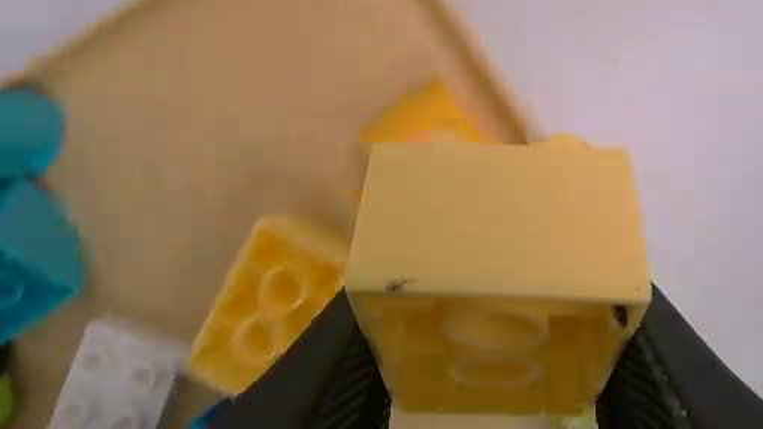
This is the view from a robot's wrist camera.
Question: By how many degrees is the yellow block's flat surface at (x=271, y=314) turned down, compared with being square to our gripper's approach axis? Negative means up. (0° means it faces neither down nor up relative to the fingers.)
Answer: -36

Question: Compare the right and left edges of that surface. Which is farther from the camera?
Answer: left

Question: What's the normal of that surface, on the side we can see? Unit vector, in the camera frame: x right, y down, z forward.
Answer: x=-0.18, y=0.06, z=-0.98

